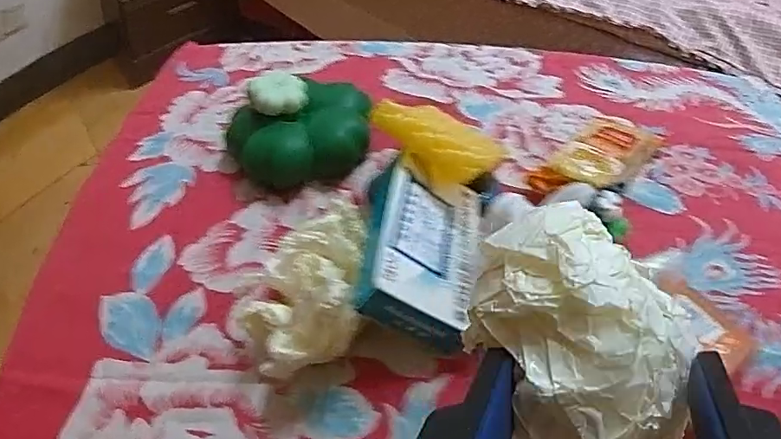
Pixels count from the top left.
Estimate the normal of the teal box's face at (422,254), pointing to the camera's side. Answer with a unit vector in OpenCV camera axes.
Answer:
x=0.55, y=-0.55, z=-0.63
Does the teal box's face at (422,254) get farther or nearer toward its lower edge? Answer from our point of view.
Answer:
Nearer.
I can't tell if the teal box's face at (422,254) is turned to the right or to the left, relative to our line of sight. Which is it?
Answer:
Right.
